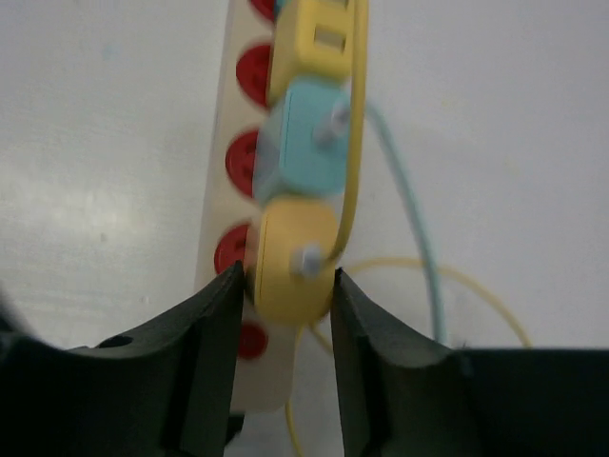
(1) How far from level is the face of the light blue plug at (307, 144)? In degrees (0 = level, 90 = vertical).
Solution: 7°
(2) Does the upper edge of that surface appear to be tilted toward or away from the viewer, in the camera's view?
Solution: away from the viewer
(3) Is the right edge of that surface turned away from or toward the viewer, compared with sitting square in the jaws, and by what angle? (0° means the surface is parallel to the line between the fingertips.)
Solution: away from the viewer by 14°
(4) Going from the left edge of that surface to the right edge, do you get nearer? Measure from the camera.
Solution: no
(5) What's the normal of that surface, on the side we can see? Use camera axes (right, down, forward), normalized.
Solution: [0.23, -0.11, -0.97]
